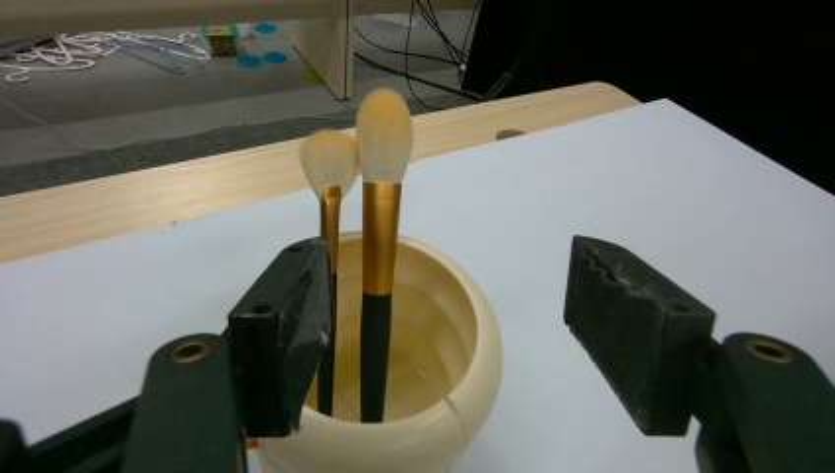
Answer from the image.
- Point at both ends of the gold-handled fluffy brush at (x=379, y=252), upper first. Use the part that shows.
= (x=387, y=89) and (x=372, y=420)
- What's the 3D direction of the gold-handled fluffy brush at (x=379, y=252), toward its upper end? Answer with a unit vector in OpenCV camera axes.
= x=0.06, y=-0.98, z=-0.17
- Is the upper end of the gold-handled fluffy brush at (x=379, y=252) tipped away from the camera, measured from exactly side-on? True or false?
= false
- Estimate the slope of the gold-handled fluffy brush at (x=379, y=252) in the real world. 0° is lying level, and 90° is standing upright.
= 53 degrees
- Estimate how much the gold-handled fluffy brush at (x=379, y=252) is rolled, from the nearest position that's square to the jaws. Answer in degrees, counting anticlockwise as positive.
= -3
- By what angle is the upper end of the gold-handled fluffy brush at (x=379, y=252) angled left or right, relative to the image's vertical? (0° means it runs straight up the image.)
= 3 degrees right
